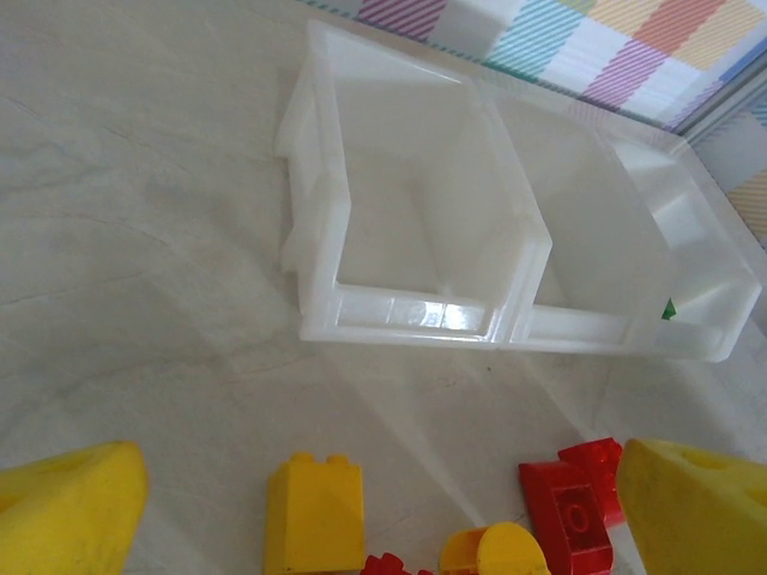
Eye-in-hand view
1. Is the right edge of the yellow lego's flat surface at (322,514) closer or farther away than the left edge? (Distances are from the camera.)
Farther away
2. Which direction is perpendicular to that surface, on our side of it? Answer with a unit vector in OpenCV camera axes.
(0.44, -0.51, -0.74)
